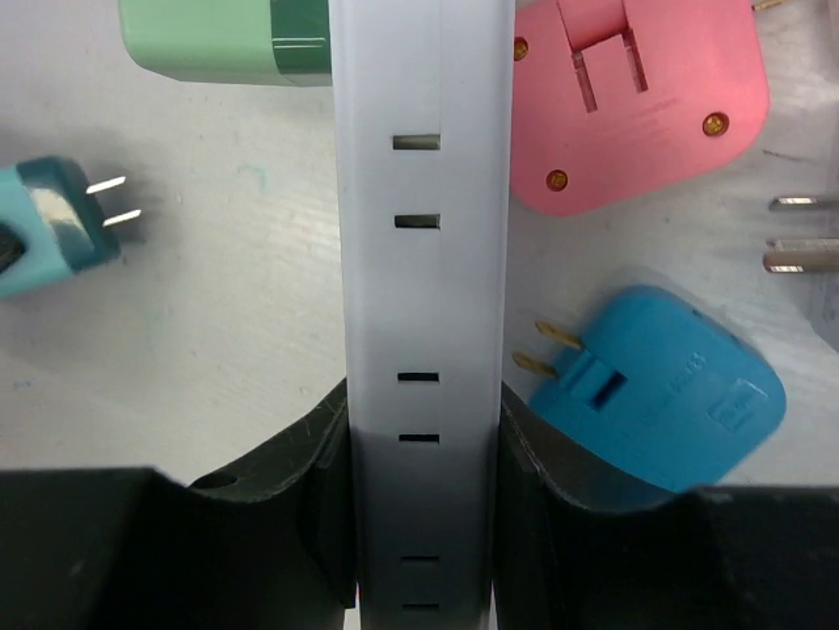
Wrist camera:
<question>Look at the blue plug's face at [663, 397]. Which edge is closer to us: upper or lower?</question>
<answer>Upper</answer>
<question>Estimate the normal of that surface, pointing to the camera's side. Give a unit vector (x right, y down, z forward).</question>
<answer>(-0.37, 0.25, -0.89)</answer>
